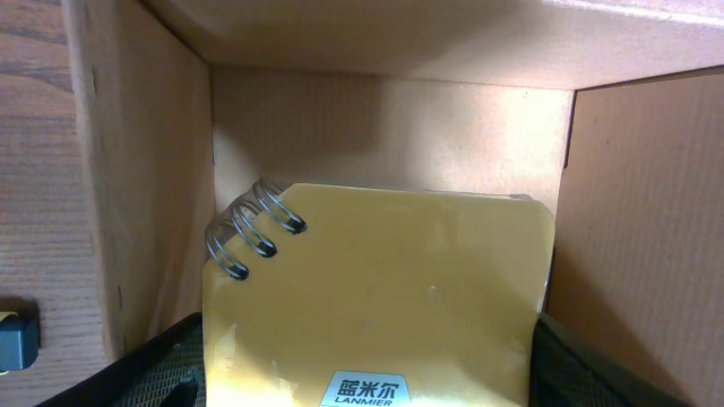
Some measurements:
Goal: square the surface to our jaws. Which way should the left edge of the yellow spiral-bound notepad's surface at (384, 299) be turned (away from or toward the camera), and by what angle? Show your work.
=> Normal (right, down, forward): [0.02, 0.07, -1.00]
Line between the fingertips: [1.00, 0.01, -0.01]
Result: turn it away from the camera by 2 degrees
